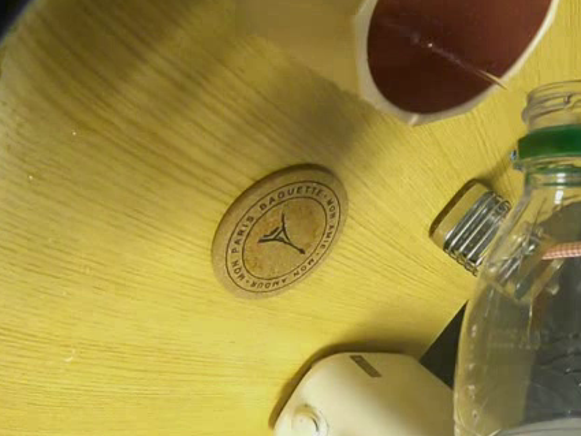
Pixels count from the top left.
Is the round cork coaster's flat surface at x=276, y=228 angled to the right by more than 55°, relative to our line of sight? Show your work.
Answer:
Normal (right, down, forward): [0.56, 0.34, -0.75]
Result: no
